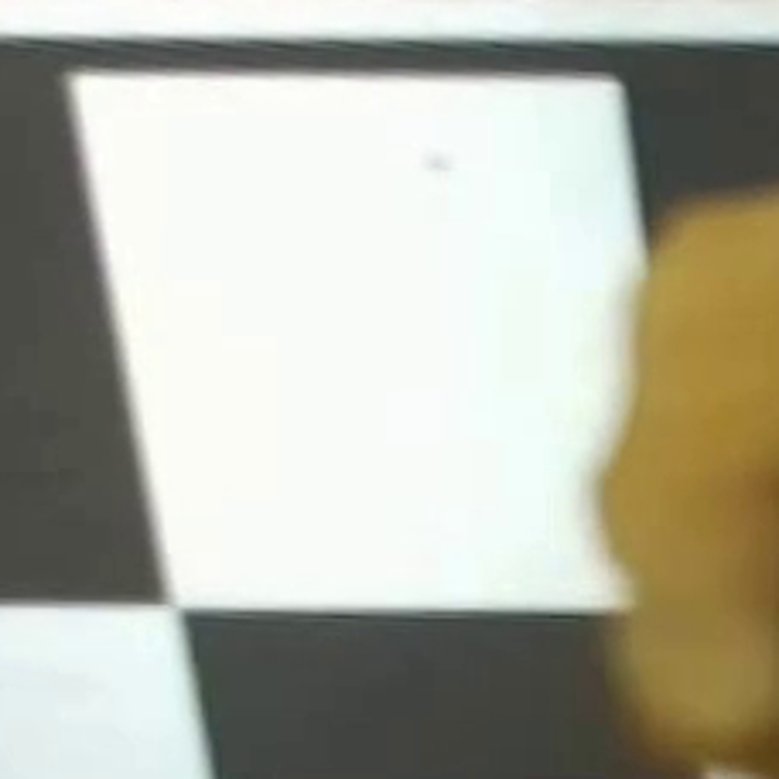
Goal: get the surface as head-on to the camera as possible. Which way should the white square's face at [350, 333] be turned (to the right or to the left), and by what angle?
turn it 31° right
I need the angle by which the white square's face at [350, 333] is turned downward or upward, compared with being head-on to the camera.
7° down
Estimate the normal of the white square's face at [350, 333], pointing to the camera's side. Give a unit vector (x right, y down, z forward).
(-0.50, 0.13, -0.86)
